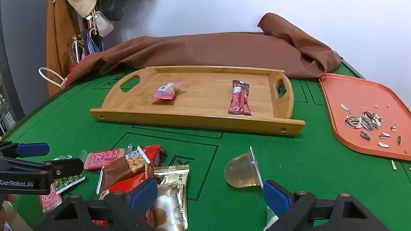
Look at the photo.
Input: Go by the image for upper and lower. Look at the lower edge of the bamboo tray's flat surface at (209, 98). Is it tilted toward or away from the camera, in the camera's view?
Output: toward
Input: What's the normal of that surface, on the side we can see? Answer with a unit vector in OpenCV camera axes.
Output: (-0.06, -0.87, -0.49)
